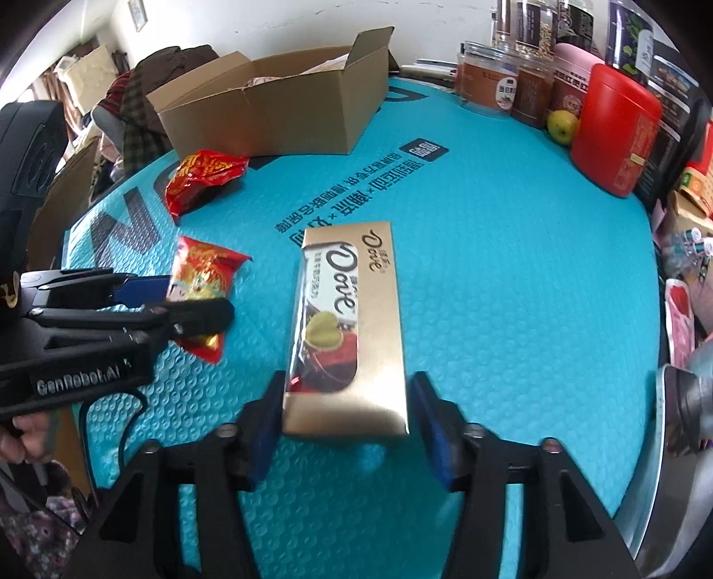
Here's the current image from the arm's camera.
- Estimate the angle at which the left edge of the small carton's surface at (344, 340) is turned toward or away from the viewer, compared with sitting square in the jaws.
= away from the viewer by 6°
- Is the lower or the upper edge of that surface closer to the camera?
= the lower edge
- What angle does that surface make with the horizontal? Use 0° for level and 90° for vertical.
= 1°
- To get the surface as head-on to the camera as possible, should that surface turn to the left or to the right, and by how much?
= turn it to the right by 8°
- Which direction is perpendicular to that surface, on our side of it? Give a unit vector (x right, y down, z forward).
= [-0.09, -0.55, -0.83]
